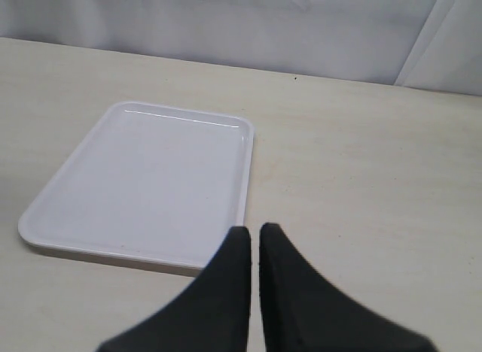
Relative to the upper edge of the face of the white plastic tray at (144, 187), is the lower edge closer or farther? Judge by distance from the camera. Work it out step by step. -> Normal (right, down, forward): [0.13, -0.78, -0.62]
Result: Closer.
